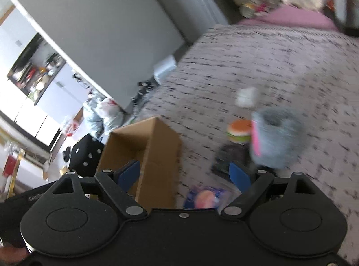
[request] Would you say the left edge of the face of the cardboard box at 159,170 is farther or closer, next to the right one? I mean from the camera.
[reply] Closer.
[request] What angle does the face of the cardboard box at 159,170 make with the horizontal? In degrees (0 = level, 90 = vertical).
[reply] 88°.
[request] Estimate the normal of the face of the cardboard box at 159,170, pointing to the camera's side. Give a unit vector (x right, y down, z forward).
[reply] x=0.82, y=-0.22, z=-0.54
